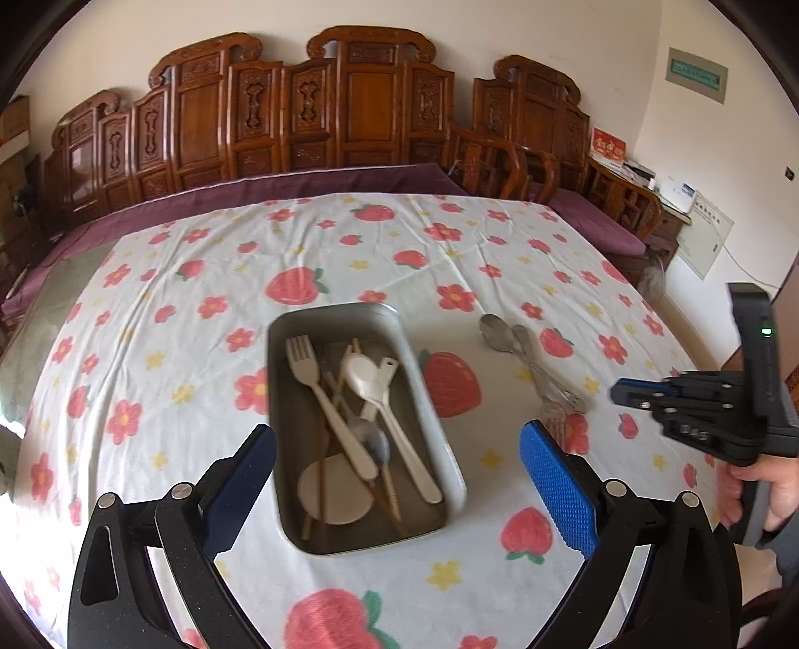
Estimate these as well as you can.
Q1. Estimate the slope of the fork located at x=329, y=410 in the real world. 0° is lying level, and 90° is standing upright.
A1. 5 degrees.

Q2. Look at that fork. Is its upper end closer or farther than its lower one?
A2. Farther.

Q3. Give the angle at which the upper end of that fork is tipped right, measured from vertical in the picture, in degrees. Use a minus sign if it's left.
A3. -31

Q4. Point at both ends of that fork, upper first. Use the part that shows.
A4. x=289, y=338 and x=373, y=480

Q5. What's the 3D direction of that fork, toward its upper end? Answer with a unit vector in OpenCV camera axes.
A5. [-0.56, -0.57, 0.60]

